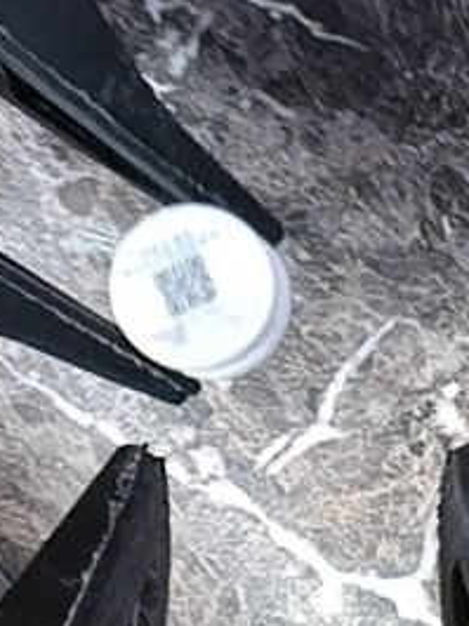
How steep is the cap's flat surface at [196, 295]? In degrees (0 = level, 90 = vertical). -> 12°.
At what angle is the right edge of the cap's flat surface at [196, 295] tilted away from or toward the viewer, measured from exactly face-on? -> 6° toward.
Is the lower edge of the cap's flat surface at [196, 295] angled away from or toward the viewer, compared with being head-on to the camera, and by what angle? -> 6° toward.
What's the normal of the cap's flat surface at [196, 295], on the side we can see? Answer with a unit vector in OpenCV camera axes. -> [-0.06, -0.09, -0.99]
